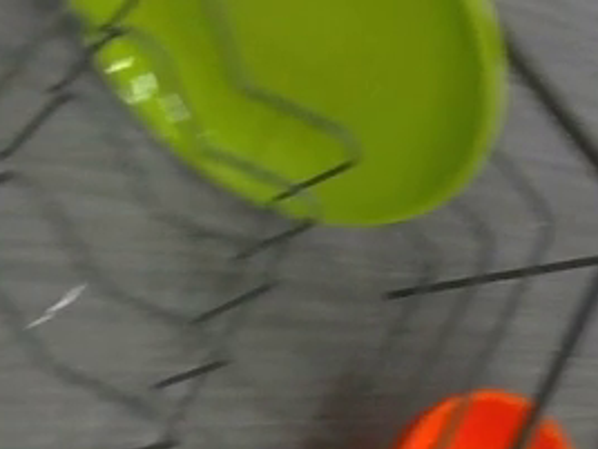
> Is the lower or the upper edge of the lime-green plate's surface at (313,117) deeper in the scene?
The lower edge
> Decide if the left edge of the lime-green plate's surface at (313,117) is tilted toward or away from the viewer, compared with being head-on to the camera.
Away
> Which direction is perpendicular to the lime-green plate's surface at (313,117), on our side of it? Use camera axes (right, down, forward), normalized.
[-0.37, 0.65, -0.67]
